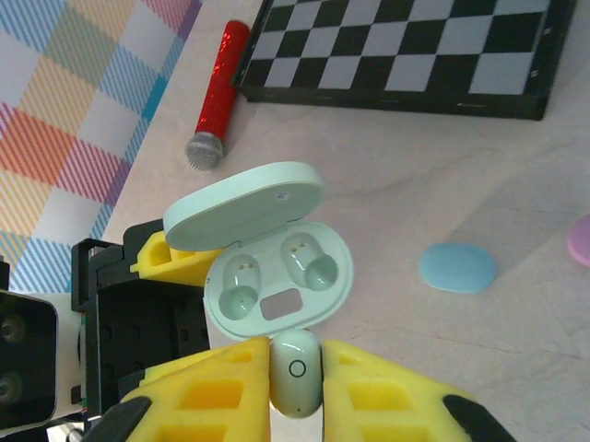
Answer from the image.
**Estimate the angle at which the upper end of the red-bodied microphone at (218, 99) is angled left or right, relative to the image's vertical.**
right by 13°

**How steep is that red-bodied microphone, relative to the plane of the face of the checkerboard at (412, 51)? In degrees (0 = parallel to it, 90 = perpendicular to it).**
1°

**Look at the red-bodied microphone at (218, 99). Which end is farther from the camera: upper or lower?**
upper

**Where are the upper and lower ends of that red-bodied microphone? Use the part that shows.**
(236, 20) and (202, 170)

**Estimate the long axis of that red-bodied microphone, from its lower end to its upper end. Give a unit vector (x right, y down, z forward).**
x=0.15, y=-0.96, z=0.23

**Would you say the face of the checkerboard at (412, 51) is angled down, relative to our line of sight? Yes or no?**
no

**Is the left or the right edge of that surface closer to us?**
right

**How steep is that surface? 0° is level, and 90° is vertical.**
1°

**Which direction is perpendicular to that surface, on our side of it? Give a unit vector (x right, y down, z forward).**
x=-0.48, y=-0.27, z=-0.84

